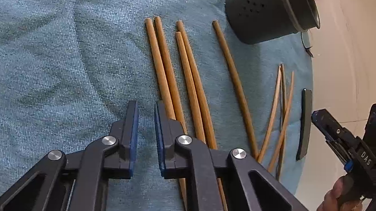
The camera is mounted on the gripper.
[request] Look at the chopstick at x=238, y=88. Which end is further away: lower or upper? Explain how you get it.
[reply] Ends: upper x=213, y=20; lower x=255, y=158
Axis, lower to upper (right, down, forward): (-0.34, -0.90, -0.27)
Result: Lower
